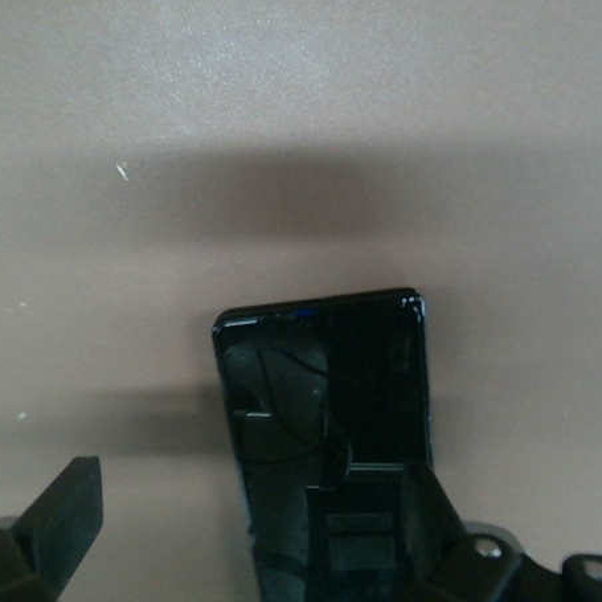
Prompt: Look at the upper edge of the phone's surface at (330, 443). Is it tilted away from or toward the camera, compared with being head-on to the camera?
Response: toward

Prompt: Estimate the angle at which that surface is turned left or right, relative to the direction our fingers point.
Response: left by 2 degrees

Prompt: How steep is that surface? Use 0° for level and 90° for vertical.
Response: 2 degrees

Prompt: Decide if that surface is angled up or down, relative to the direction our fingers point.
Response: down

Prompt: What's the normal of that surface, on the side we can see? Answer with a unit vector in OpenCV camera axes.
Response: (-0.01, 0.28, -0.96)

